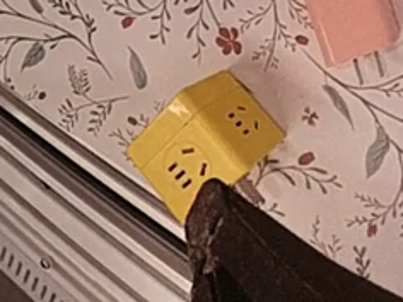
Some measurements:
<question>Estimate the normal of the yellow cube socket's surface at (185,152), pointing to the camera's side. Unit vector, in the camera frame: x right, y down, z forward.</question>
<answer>(-0.47, 0.27, -0.84)</answer>
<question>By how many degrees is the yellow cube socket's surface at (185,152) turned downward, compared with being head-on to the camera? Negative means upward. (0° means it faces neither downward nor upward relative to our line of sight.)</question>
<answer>18</answer>
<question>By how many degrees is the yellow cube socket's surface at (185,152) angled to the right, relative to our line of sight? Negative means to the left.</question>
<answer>-31</answer>
